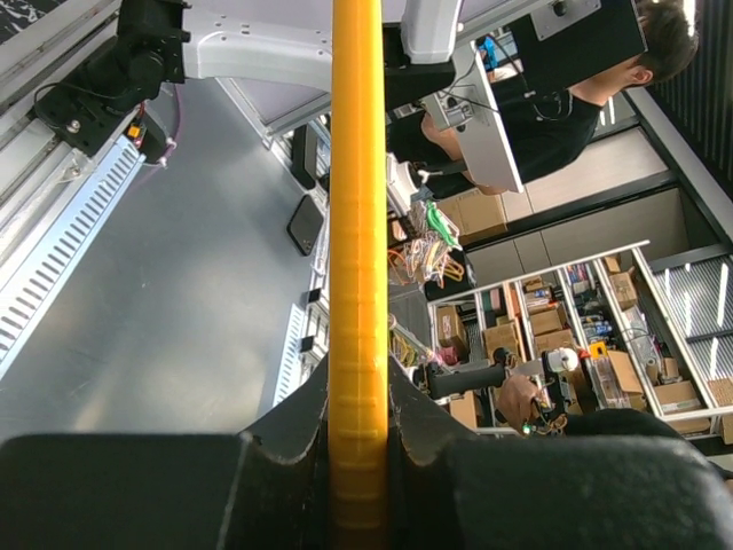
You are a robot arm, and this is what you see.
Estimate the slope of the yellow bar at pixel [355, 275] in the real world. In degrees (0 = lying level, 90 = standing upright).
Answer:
14°
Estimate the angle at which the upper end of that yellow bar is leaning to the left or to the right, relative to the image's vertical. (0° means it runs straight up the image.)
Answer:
0°
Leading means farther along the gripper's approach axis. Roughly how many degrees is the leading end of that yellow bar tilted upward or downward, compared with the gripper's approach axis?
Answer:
upward by 36°
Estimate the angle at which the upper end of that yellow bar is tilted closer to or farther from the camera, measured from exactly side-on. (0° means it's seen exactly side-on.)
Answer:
farther from the camera by 7°
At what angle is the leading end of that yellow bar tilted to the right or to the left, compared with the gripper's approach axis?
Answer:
to the left by 1°
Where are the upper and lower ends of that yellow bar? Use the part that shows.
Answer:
[355, 0] and [356, 548]
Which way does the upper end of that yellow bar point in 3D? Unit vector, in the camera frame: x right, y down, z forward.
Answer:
[0.00, -1.00, 0.08]
